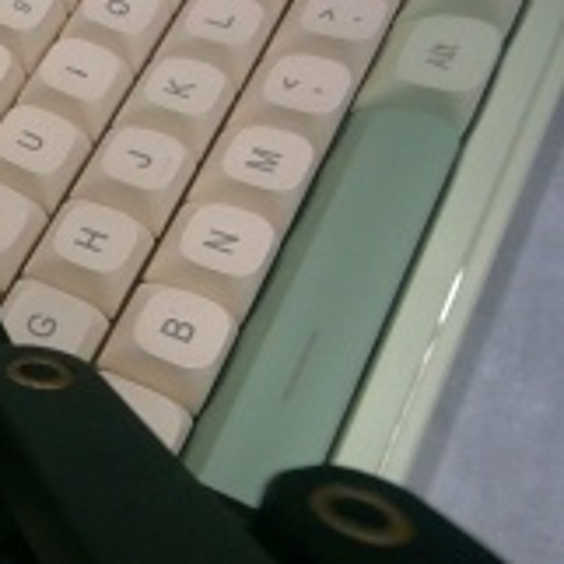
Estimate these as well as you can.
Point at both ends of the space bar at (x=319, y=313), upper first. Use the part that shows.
(x=412, y=111) and (x=234, y=496)

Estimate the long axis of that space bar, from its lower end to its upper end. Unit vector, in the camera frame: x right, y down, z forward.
x=0.32, y=-0.77, z=0.55

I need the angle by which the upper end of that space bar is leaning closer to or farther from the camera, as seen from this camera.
34° farther from the camera.

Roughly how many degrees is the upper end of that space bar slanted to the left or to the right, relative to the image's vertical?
25° to the right.

